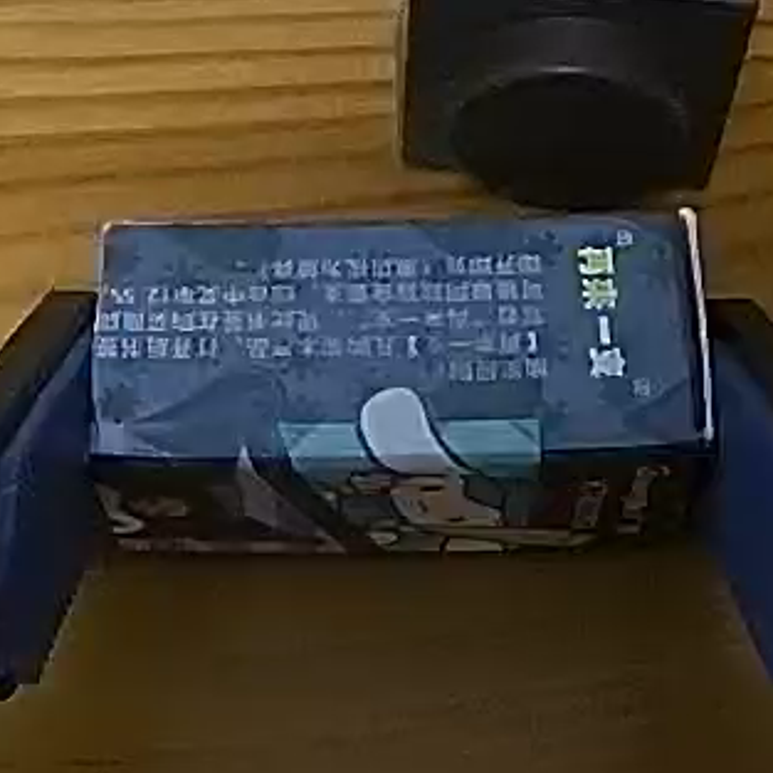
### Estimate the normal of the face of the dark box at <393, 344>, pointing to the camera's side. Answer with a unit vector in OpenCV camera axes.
(-0.01, -0.47, -0.88)

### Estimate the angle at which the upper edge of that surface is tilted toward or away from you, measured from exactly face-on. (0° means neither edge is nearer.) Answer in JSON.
{"direction": "away", "degrees": 30}

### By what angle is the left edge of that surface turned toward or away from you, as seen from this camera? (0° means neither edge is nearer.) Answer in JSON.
{"direction": "none", "degrees": 0}

